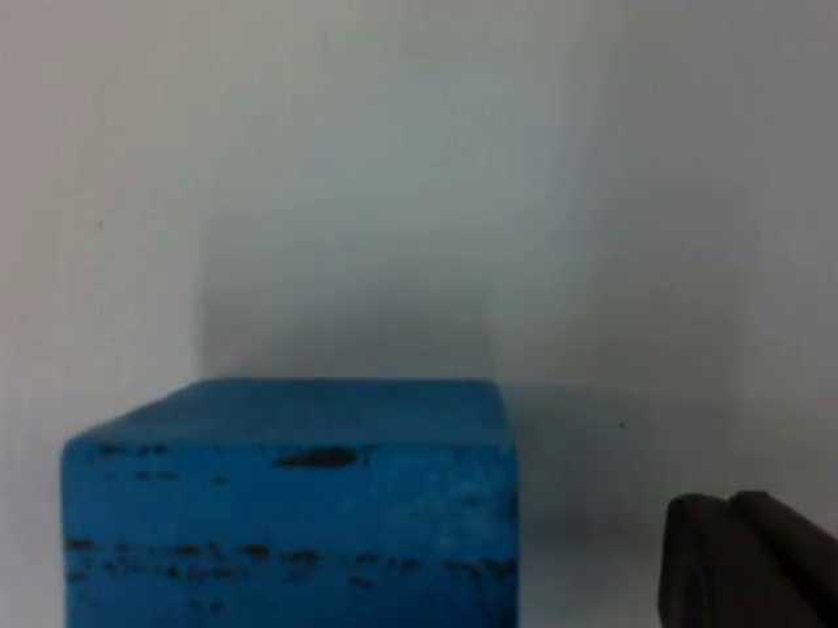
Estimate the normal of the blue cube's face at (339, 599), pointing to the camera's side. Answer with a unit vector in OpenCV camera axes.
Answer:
x=-0.07, y=0.04, z=-1.00
